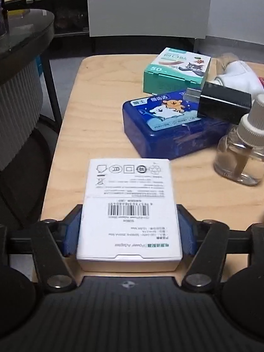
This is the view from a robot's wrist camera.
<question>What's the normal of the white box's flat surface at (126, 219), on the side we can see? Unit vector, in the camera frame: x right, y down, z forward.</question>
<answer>(-0.01, -0.65, -0.76)</answer>
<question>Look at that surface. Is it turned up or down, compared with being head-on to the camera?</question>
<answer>Up</answer>
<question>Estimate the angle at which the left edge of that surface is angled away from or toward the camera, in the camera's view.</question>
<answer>2 degrees away from the camera</answer>
